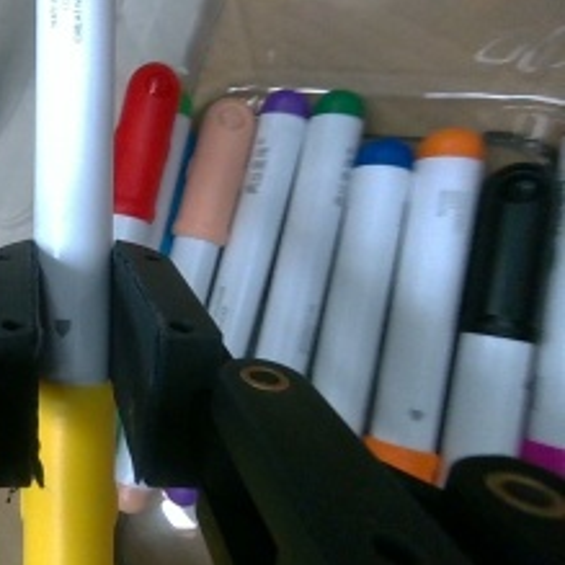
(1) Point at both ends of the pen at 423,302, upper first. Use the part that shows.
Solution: 451,130 and 395,472
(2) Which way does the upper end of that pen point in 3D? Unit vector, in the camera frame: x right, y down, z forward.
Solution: x=0.16, y=-0.98, z=0.10
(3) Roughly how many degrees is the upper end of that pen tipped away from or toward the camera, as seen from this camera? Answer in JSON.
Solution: {"direction": "away", "degrees": 6}
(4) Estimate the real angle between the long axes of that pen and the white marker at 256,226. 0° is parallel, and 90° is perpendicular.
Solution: 5 degrees.
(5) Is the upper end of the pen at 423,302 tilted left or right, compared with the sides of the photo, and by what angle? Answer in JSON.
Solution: {"direction": "right", "degrees": 9}
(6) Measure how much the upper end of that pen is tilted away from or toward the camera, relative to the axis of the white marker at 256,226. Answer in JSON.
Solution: {"direction": "none", "degrees": 0}
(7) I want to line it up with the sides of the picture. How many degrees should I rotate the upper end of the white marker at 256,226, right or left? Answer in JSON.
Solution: {"turn": "left", "degrees": 16}
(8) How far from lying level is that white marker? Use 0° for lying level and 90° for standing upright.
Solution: 1 degree.
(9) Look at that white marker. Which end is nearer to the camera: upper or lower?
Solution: Lower.
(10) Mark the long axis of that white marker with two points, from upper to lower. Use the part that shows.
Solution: 293,91 and 220,352
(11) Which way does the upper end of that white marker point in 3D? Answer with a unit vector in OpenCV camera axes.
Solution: x=0.25, y=-0.96, z=0.09
